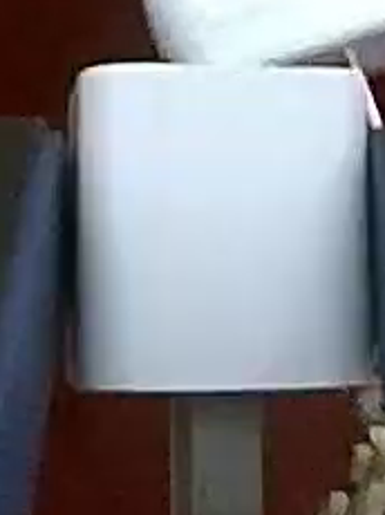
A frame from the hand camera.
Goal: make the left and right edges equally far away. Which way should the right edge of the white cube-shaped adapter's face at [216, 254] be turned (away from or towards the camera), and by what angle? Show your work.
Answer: Normal (right, down, forward): (0.01, 0.09, -1.00)
Result: Turn it 2° towards the camera
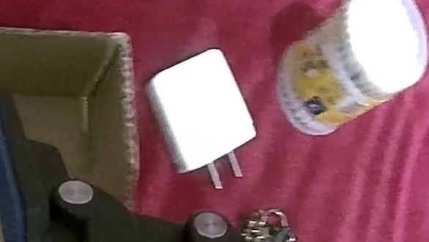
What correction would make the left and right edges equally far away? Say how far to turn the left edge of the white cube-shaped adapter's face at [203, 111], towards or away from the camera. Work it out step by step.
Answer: Normal (right, down, forward): (0.39, -0.17, -0.90)
Result: Turn it 22° away from the camera
